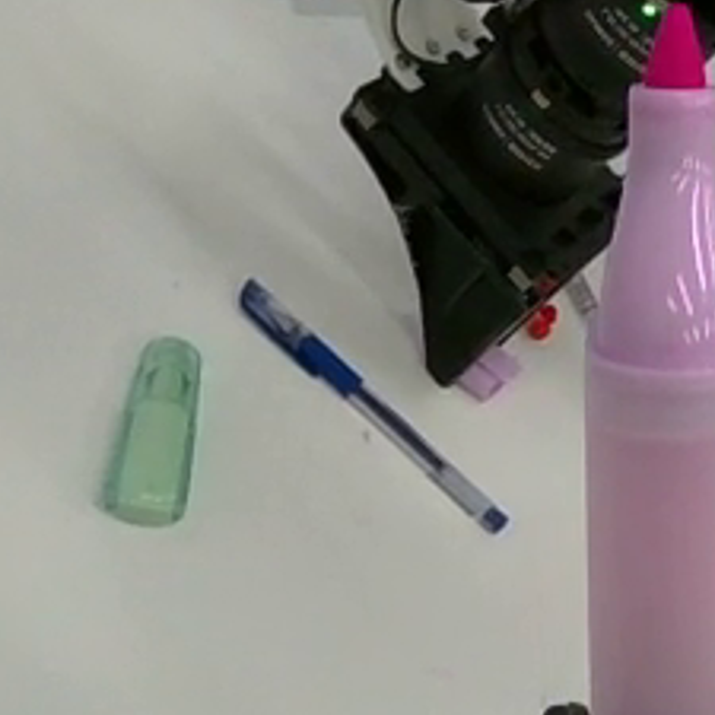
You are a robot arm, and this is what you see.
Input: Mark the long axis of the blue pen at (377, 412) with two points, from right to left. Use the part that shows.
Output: (504, 528) and (242, 288)
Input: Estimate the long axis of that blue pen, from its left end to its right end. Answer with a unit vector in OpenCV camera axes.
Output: [0.69, 0.64, -0.32]
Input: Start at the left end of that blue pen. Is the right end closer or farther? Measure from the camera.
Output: Closer.
